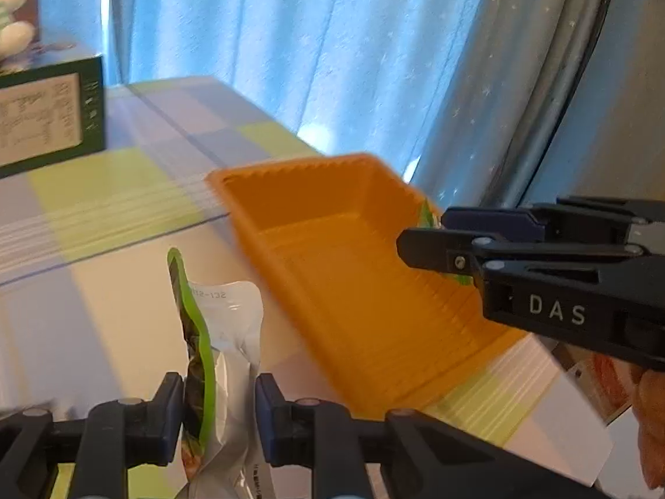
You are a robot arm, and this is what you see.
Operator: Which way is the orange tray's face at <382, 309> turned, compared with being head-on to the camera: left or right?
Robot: right
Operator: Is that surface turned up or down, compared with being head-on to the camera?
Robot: up
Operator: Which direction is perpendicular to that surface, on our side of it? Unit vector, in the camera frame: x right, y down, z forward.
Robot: [0.28, -0.74, -0.61]
